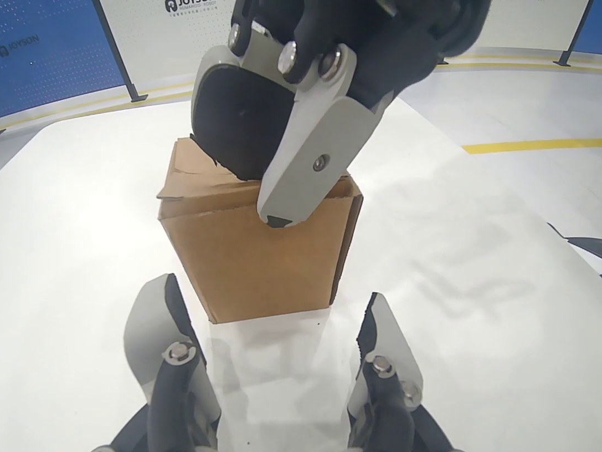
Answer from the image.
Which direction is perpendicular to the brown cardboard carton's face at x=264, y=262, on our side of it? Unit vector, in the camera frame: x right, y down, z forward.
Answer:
(0.18, 0.54, -0.82)
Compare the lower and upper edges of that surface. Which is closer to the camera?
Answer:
upper
